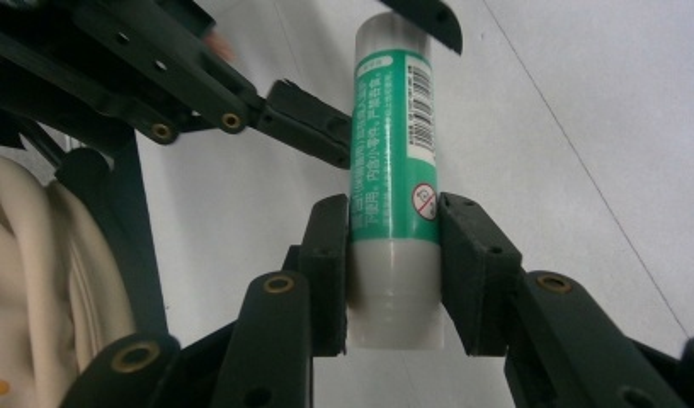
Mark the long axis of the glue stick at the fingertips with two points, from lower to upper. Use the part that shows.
x=396, y=349 and x=394, y=13
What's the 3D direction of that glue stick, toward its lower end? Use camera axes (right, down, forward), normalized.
[-0.02, 0.98, -0.20]
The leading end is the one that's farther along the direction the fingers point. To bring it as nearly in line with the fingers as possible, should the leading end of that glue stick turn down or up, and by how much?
Turn it 61 deg down
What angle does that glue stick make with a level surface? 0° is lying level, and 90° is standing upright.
1 deg
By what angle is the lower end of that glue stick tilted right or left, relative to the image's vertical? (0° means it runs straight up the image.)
0 deg
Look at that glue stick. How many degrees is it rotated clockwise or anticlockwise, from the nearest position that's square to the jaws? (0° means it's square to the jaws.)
1 deg clockwise
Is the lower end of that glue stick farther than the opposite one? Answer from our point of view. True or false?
False
